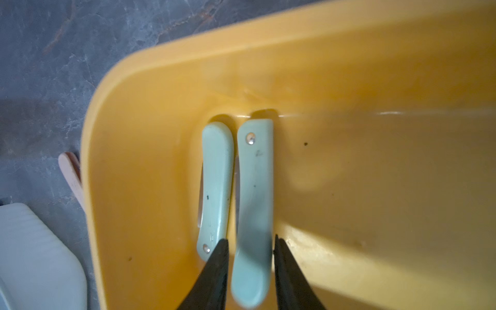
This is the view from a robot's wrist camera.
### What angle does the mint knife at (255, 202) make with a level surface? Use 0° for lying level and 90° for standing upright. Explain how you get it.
Ends: lower (251, 309); upper (258, 118)
Axis, upper to lower (right, down, forward): (-0.04, 1.00, -0.07)
Up: (-0.41, 0.17, -0.90)
Result: 14°

